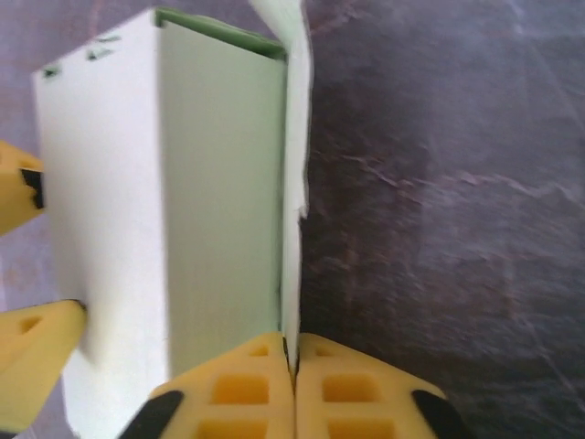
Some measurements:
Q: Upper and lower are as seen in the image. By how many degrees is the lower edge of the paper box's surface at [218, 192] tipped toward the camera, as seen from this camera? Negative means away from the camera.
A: -7
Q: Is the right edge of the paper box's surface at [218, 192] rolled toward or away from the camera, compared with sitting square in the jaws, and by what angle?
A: away by 38°
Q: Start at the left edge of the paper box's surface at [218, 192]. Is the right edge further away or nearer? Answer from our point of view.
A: further away
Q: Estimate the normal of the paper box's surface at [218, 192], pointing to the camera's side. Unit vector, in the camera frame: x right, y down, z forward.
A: [0.60, 0.17, -0.78]
